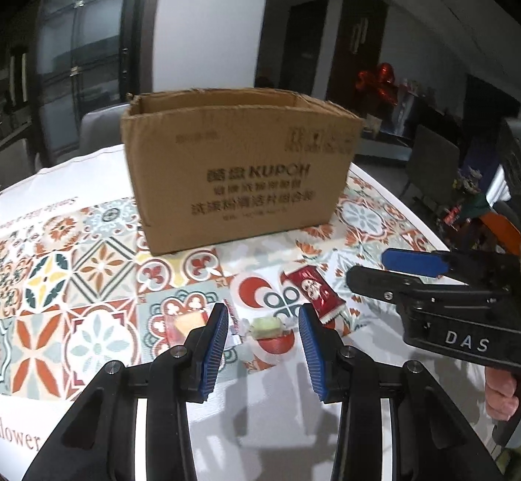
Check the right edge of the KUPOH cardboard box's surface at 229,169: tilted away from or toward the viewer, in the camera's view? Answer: Away
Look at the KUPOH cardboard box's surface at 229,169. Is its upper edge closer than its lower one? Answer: Yes
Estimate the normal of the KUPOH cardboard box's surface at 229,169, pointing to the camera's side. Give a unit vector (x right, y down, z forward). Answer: (0.36, 0.69, -0.63)
